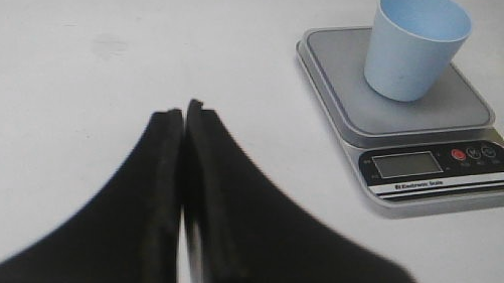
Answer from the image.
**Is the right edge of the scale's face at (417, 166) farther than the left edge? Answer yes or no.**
Yes

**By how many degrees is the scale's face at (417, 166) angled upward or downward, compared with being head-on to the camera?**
Upward by 35 degrees

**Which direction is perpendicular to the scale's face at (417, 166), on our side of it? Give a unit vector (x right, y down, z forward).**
[0.19, -0.55, -0.82]

